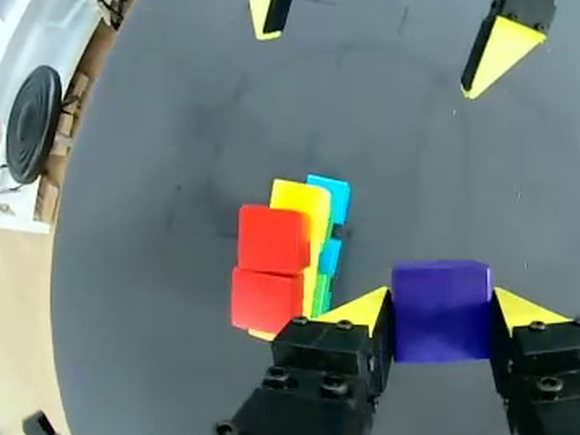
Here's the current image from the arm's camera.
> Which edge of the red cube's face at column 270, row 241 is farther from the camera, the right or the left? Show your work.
Normal (right, down, forward): x=-0.23, y=-0.08, z=-0.97
Result: the left edge
